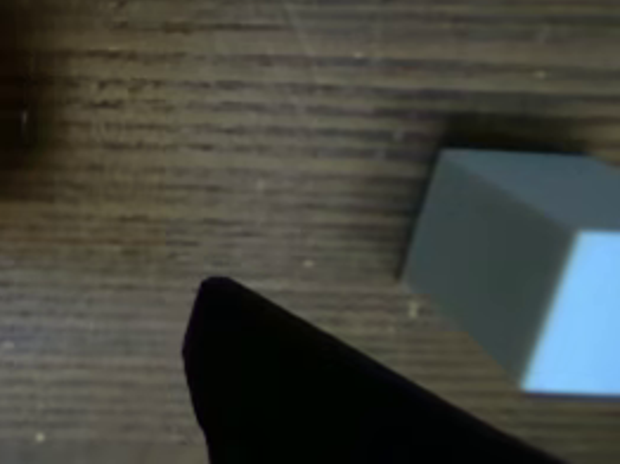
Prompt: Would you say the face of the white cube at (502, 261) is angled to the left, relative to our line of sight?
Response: yes

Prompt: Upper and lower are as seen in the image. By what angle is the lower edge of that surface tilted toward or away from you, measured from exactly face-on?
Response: 0 deg

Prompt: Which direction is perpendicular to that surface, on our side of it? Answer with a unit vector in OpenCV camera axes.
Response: x=-0.85, y=-0.03, z=-0.53

